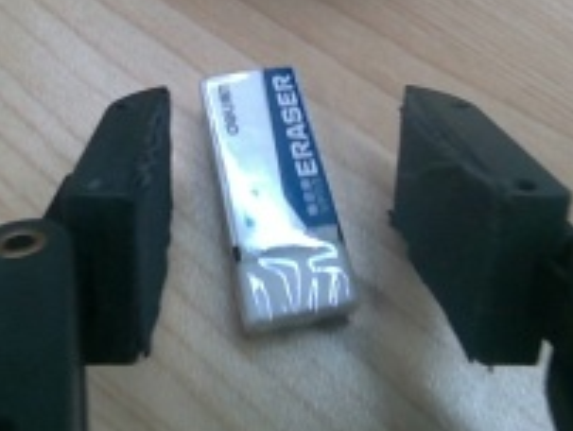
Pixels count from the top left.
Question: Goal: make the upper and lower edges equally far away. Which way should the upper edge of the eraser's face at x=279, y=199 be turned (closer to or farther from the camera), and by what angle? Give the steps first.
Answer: Normal (right, down, forward): [0.09, -0.34, -0.94]
Result: turn it closer to the camera by 21 deg

